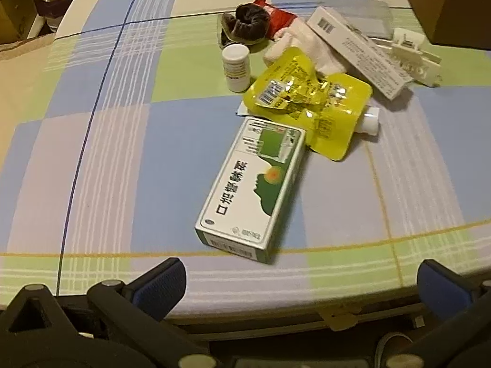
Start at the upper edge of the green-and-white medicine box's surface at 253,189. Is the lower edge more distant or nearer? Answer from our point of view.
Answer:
Nearer
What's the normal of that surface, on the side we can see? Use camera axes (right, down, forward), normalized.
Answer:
(-0.09, -0.50, -0.86)
